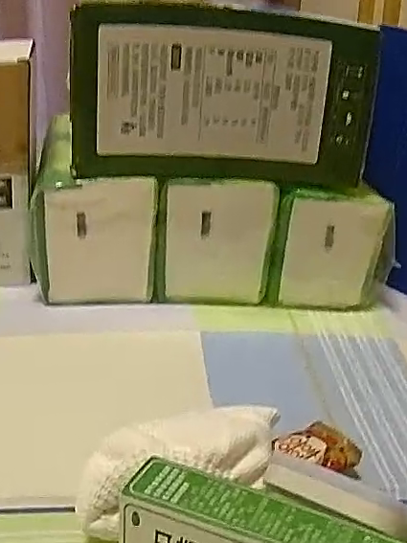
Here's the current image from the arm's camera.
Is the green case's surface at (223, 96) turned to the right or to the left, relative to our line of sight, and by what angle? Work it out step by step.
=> Normal (right, down, forward): [0.16, 0.39, -0.90]
Result: to the right by 11 degrees
